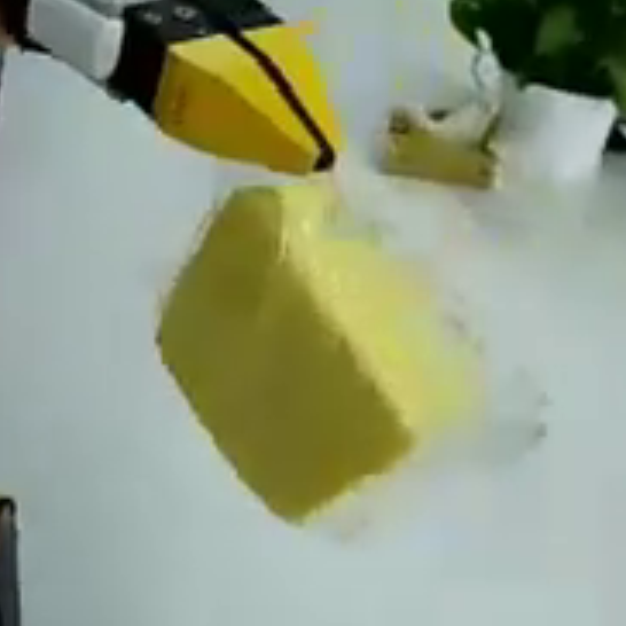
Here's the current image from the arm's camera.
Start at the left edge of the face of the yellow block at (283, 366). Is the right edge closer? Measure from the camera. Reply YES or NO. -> YES
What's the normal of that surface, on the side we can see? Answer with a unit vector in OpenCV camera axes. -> [-0.61, 0.16, -0.78]
